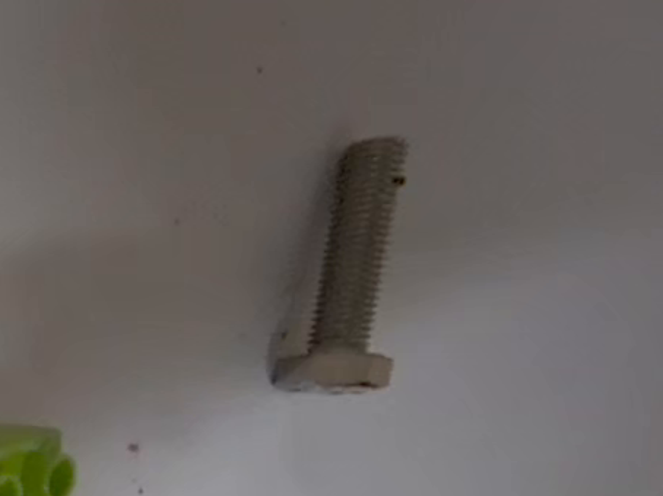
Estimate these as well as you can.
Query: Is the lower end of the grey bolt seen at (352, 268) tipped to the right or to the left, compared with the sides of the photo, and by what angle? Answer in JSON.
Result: {"direction": "left", "degrees": 11}
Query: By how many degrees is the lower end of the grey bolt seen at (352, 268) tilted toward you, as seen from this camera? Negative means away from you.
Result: 11
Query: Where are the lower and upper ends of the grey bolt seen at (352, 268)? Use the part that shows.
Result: (329, 391) and (377, 137)
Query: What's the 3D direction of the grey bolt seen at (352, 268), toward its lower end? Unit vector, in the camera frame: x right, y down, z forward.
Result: [-0.04, 0.98, -0.20]
